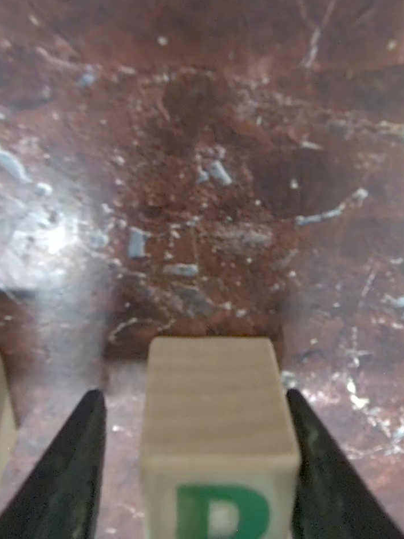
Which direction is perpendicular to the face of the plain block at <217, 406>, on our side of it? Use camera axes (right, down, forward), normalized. (0.05, -0.79, -0.61)
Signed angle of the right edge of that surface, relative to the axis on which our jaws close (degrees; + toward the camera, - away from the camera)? -2
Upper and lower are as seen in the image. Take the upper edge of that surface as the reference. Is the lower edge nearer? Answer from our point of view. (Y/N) Y
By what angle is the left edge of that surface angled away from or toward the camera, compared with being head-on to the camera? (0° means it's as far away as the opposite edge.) toward the camera by 5 degrees
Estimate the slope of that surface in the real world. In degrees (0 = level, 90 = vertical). 86 degrees
